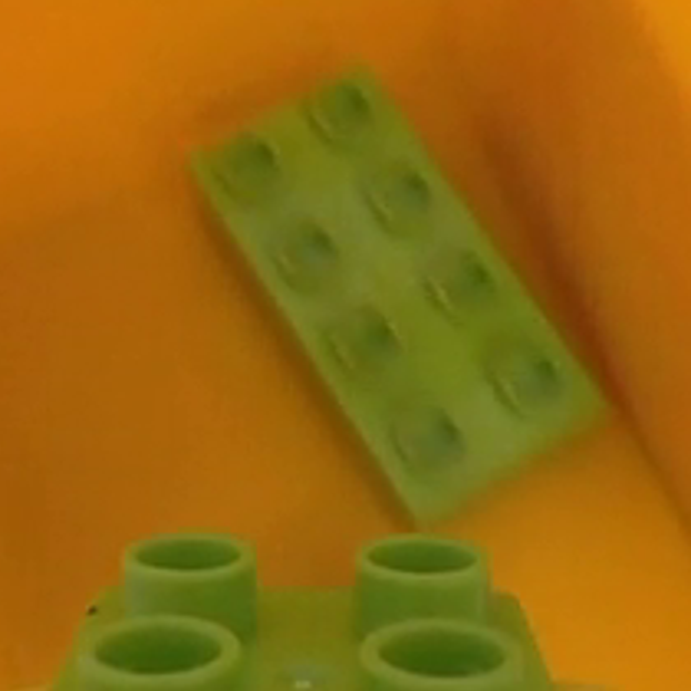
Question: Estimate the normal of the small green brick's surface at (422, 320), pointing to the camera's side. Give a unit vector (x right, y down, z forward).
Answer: [-0.02, -0.23, -0.97]

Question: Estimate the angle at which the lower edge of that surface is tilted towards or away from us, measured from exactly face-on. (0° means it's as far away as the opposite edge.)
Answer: 14 degrees towards us

